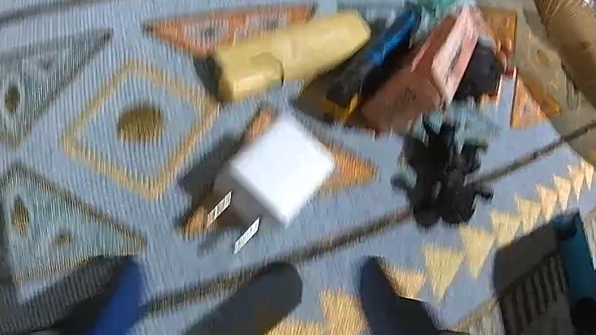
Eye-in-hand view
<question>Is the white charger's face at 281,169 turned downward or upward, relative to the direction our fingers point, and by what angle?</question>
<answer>33 deg up</answer>
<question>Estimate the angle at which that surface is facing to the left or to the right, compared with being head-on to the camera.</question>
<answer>20 deg right</answer>
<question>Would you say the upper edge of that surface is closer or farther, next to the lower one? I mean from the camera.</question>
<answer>Farther</answer>
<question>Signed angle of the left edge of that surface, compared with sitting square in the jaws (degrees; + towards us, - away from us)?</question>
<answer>13</answer>
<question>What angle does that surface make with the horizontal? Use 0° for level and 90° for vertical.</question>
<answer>1 deg</answer>
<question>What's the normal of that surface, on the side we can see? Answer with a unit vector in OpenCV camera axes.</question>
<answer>(0.36, -0.28, -0.89)</answer>
